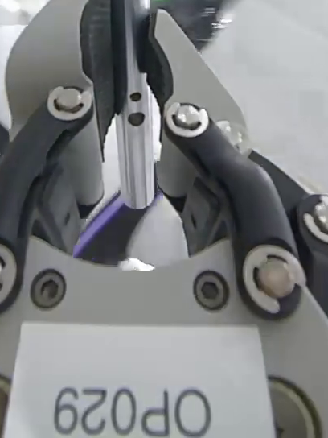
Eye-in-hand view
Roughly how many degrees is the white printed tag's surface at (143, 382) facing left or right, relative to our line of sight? right by 3°
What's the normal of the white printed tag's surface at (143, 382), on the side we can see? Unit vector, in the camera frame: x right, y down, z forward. [0.09, -0.41, -0.91]
